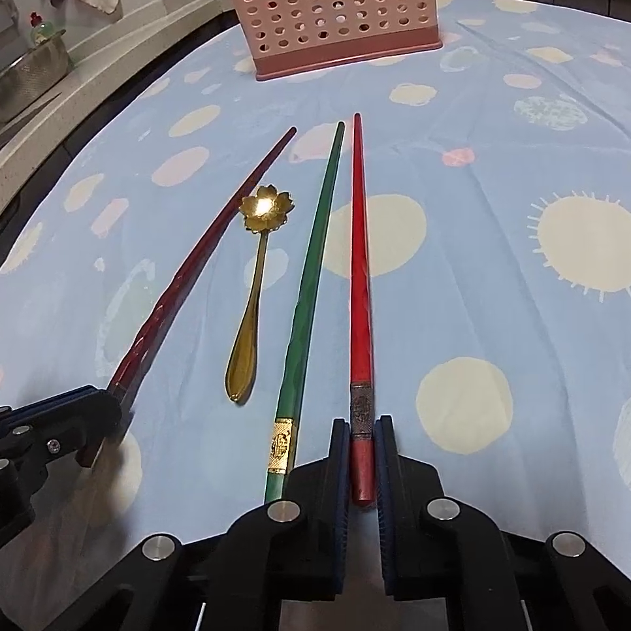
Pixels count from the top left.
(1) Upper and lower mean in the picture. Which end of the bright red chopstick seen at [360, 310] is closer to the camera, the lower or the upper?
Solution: Lower.
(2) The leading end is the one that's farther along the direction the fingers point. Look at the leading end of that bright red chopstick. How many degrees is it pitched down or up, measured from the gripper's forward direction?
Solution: 41 degrees up.
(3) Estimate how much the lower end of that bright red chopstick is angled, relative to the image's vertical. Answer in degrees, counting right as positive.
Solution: 1
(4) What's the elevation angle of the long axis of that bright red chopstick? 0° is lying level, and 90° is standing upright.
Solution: 2 degrees.
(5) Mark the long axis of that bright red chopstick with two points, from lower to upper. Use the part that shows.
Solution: [363, 507] and [357, 113]
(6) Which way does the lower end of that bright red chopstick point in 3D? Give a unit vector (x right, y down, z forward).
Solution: [-0.05, 0.80, -0.59]
